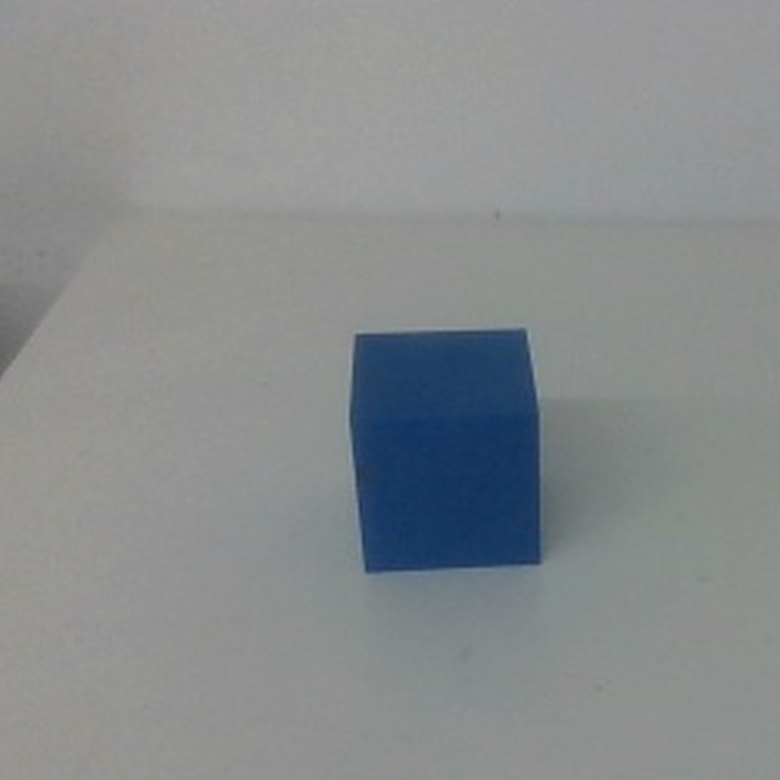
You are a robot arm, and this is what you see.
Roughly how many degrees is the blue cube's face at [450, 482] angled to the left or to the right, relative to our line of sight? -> to the right by 2 degrees
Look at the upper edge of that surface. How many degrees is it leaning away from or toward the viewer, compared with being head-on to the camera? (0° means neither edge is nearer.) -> toward the viewer by 37 degrees
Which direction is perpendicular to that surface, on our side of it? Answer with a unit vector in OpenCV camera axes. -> (0.00, 0.55, -0.83)
